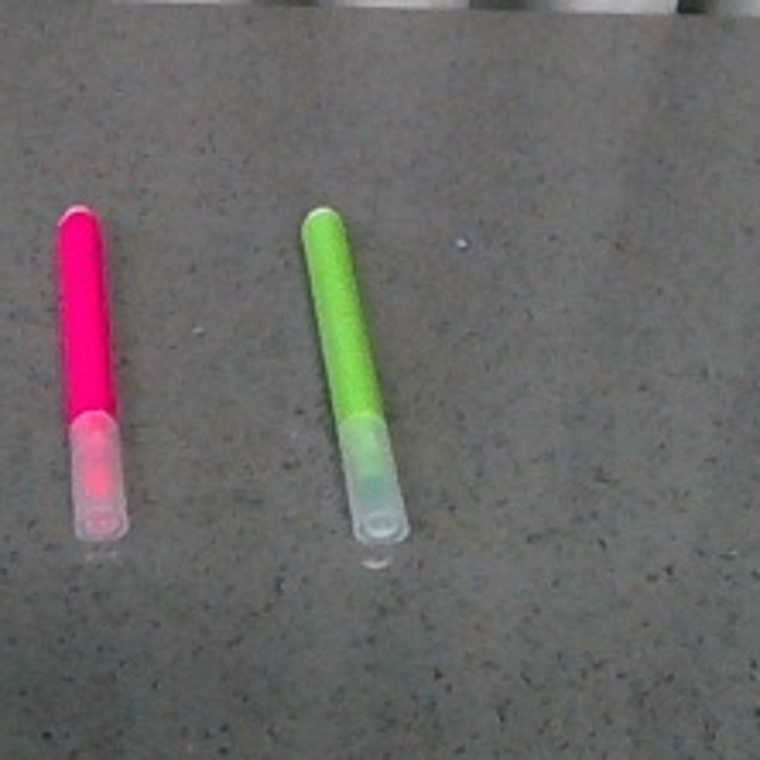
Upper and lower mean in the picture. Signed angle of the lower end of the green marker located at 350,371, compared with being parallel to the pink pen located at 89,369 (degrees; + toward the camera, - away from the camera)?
1
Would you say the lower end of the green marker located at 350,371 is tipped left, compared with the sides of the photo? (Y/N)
N
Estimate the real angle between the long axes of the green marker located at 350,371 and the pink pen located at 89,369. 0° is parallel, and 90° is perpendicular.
4°
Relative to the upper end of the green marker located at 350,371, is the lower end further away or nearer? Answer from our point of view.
nearer
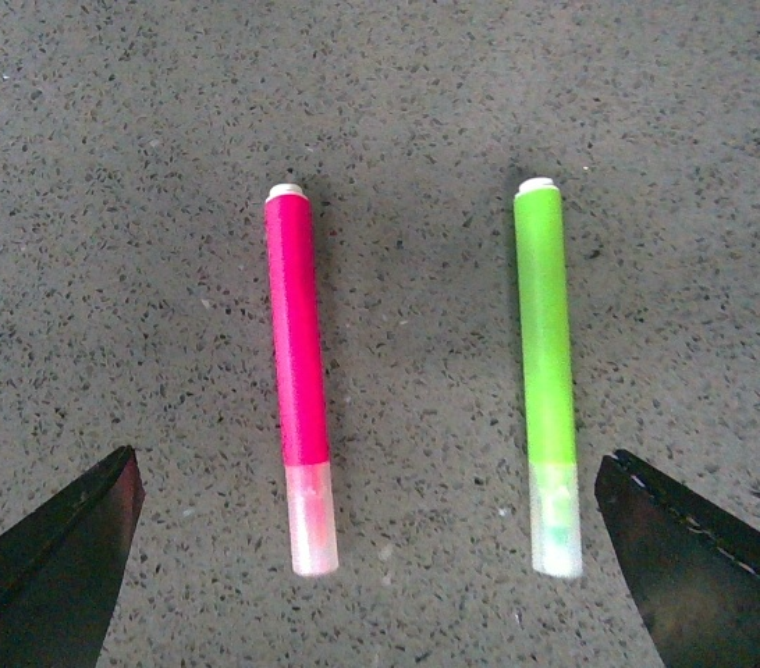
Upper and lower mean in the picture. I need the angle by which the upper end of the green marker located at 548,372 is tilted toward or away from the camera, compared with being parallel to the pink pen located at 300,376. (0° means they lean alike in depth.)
toward by 1°
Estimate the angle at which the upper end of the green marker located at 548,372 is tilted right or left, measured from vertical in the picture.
left by 3°
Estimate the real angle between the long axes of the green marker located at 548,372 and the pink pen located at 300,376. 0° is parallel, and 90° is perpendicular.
4°
